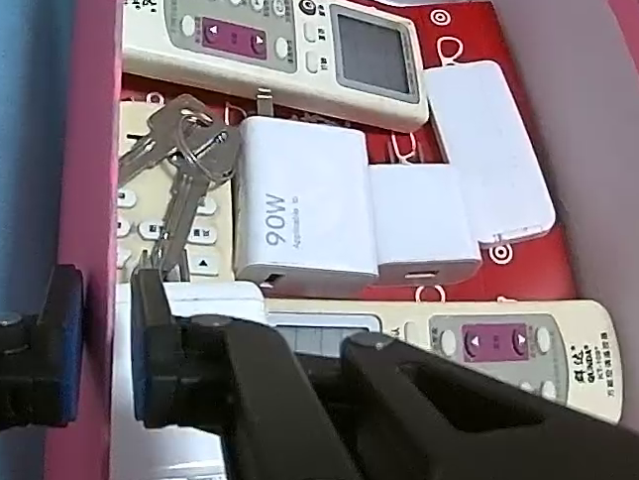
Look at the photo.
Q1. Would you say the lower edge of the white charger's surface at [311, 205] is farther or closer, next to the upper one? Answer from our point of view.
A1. closer

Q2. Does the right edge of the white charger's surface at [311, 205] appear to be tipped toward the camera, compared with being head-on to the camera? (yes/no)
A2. no

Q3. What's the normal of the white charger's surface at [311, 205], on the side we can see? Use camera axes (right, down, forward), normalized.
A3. (0.40, -0.40, -0.83)

